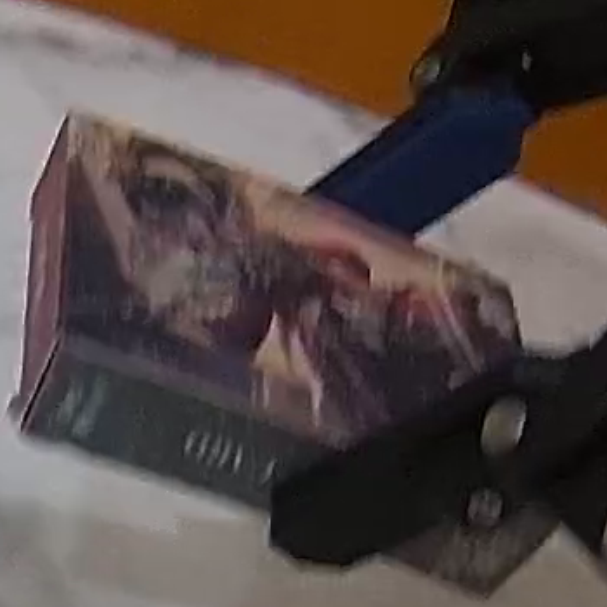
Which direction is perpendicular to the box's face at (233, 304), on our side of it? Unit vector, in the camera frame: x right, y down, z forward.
(0.44, -0.61, -0.66)
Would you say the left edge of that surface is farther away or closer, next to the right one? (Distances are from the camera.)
Closer
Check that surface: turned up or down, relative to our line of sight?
Up
